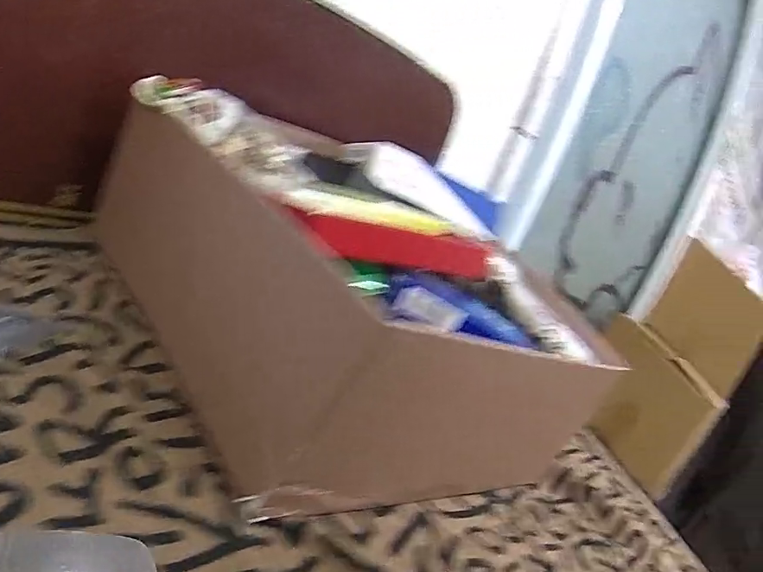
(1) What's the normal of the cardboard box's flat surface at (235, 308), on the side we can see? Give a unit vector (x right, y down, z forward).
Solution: [-0.65, -0.11, -0.75]
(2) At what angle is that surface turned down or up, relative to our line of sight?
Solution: Up by 7°
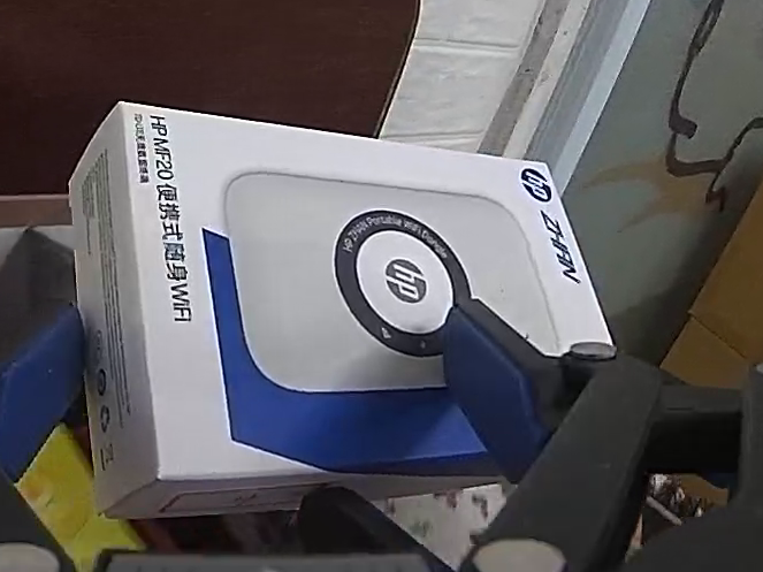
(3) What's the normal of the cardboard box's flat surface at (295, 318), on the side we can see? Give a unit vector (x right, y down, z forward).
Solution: [0.50, -0.42, -0.76]
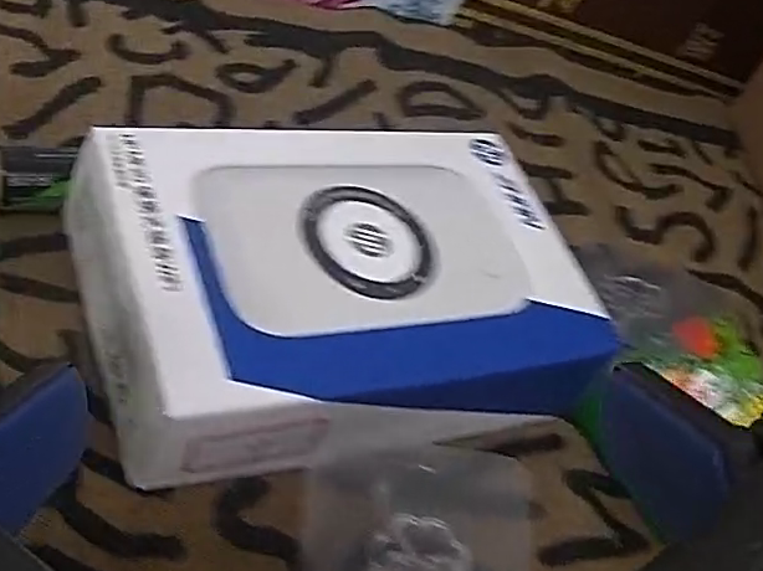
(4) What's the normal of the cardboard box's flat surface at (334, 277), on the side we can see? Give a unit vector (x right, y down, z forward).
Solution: [0.39, -0.59, -0.71]
